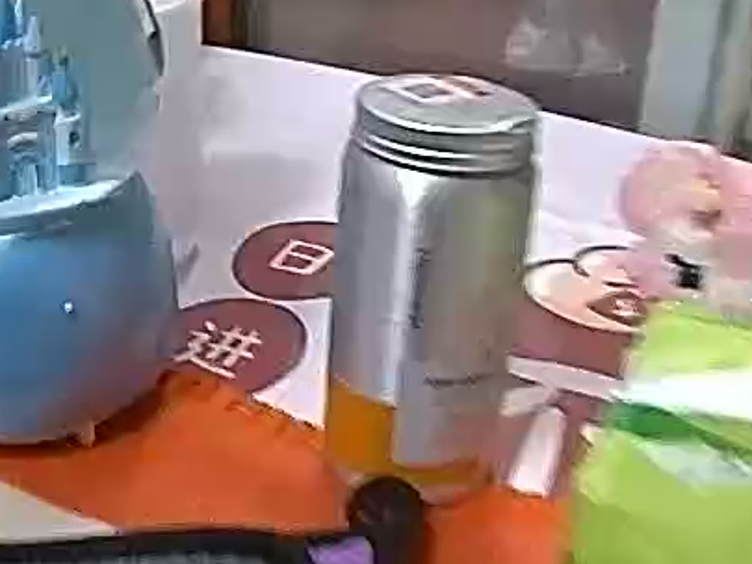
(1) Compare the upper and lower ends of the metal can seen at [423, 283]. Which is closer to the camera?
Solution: upper
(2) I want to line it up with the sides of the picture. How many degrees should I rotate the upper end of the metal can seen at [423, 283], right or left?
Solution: turn it 7 degrees left
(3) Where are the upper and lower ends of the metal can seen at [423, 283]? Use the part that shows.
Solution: [449, 74] and [398, 492]
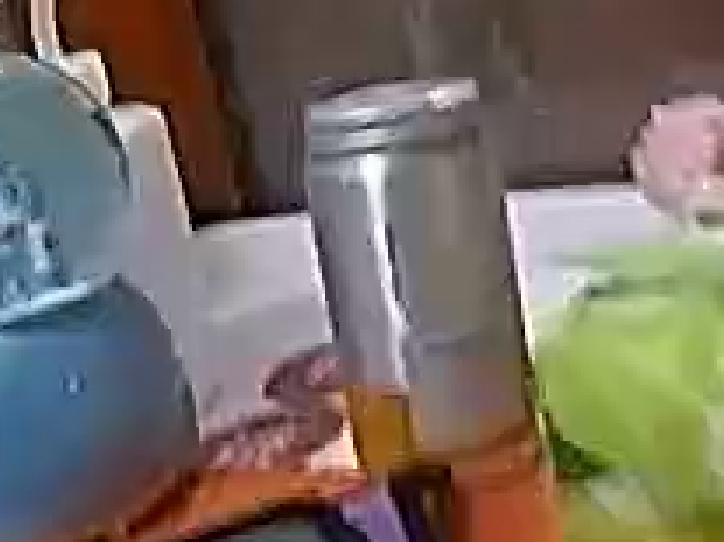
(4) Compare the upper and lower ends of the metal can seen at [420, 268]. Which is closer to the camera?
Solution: upper
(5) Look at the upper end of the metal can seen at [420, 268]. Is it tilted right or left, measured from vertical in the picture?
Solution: left
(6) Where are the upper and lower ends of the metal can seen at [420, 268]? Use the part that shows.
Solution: [393, 79] and [448, 458]
